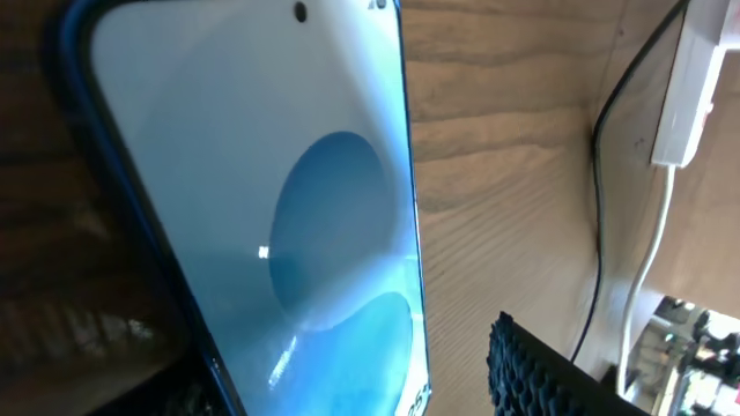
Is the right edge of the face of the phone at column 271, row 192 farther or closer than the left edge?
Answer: Farther.
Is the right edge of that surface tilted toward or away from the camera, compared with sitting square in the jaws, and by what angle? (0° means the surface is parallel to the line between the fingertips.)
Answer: 46 degrees away.
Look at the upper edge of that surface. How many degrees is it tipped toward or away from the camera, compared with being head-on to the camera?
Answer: 8 degrees toward.
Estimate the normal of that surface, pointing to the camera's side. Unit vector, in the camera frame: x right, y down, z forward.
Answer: (0.71, 0.15, -0.69)
